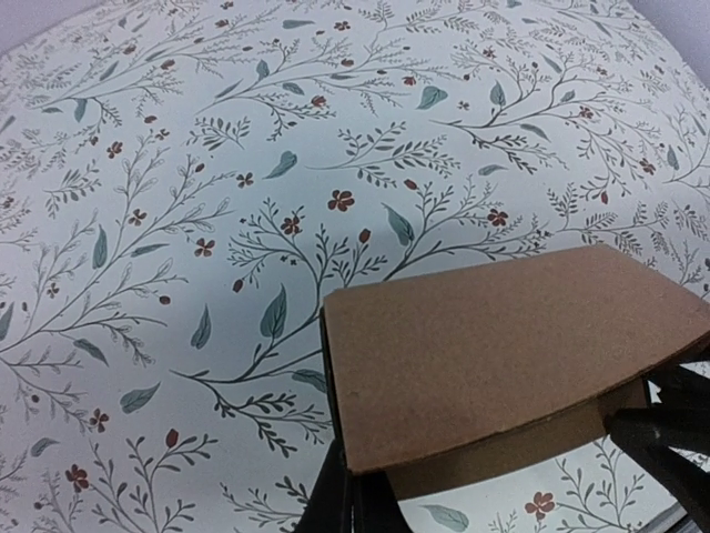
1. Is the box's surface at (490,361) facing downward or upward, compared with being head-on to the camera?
Up.
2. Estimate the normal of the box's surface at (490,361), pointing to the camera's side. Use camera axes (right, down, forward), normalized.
[-0.09, -0.83, -0.55]
